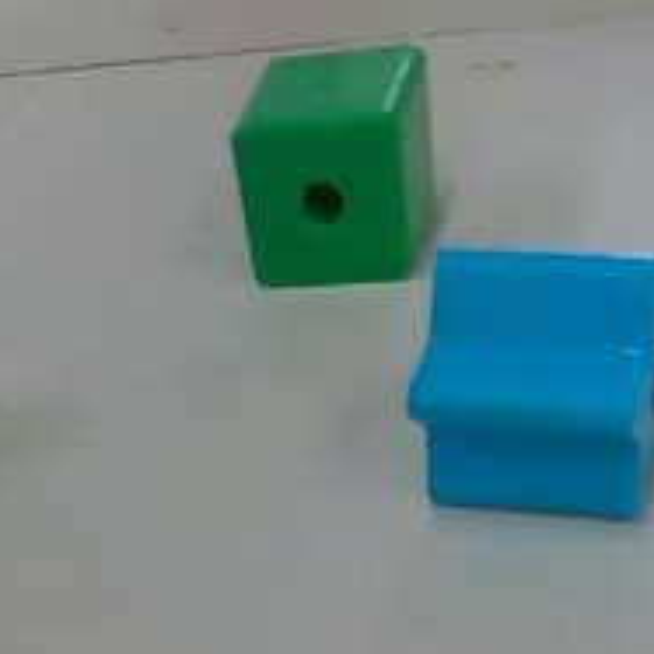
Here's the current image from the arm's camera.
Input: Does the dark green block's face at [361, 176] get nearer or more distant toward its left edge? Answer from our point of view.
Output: More distant.
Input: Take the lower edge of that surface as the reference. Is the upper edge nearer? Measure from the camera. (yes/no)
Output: Yes.
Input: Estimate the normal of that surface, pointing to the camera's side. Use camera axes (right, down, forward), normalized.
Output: [-0.16, 0.41, -0.90]
